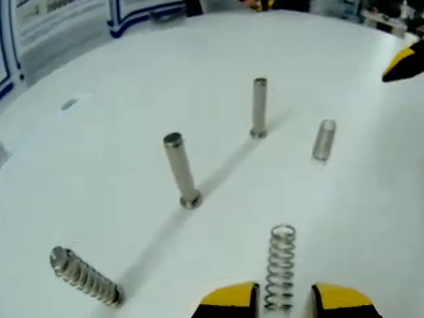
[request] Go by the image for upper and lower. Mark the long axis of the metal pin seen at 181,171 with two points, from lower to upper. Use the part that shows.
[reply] 194,207 and 170,133
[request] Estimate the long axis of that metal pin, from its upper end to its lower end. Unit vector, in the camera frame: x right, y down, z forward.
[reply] (0.14, 0.73, 0.67)
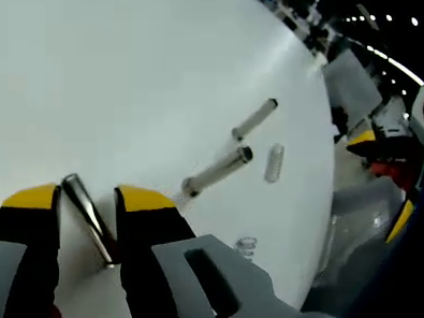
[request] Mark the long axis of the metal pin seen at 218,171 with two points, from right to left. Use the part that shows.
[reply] 250,149 and 184,191
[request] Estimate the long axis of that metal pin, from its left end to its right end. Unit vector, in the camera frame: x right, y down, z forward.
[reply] (0.64, -0.43, -0.64)
